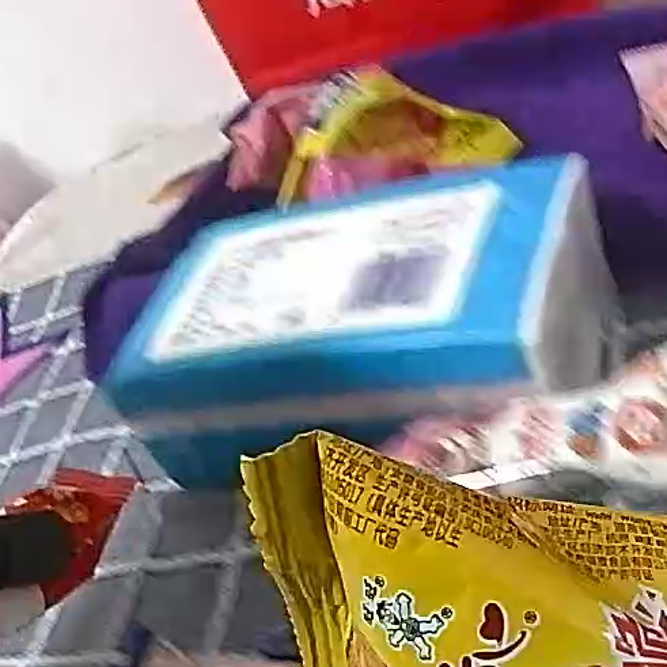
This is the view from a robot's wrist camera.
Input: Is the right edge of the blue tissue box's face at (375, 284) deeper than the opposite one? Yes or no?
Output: no
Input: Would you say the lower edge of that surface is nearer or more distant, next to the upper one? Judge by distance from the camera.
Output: nearer
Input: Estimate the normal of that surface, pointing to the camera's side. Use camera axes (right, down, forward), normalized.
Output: (-0.44, -0.70, -0.57)
